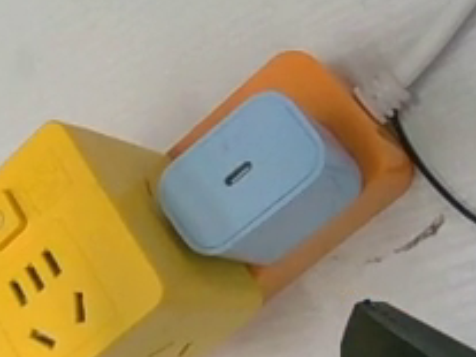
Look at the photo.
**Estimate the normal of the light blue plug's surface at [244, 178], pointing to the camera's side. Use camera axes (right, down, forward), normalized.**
(-0.32, -0.14, -0.94)

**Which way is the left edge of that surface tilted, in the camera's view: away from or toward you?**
Away

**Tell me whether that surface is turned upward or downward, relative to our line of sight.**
Up

